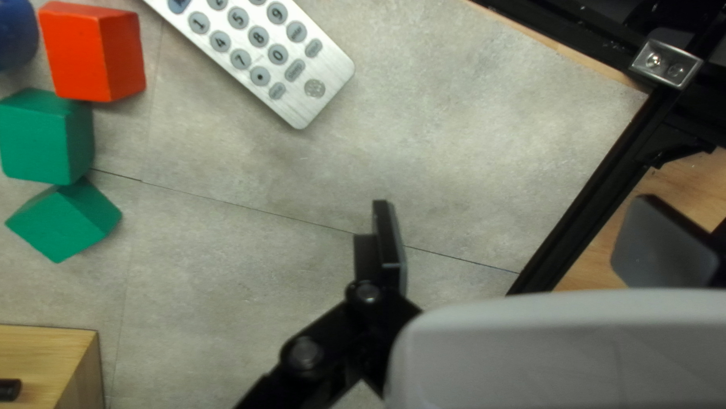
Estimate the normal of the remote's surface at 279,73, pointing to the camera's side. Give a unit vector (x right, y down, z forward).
x=0.08, y=0.33, z=-0.94

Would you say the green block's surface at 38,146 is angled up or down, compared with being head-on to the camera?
Down.

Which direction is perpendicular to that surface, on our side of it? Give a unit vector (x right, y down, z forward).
x=0.16, y=0.51, z=-0.84

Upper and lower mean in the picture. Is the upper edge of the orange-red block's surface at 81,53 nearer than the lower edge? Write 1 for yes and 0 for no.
1

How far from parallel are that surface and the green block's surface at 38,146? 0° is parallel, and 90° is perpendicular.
1 deg.

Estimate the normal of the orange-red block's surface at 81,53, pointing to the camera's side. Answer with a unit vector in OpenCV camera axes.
x=0.14, y=0.53, z=-0.84

